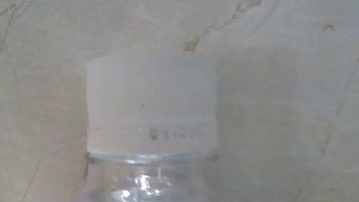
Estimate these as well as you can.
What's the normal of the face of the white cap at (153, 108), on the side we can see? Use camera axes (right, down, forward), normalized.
[-0.17, -0.01, -0.99]
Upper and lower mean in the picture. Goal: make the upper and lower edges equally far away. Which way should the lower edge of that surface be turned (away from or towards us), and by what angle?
turn it 1° towards us
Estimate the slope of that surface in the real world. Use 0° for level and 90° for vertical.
1°
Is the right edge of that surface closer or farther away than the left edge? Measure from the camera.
closer
